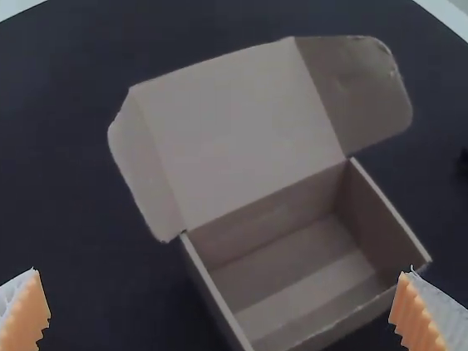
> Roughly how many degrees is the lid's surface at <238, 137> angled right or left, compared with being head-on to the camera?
17 deg right.
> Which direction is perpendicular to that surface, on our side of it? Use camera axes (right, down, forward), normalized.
(0.28, -0.05, -0.96)
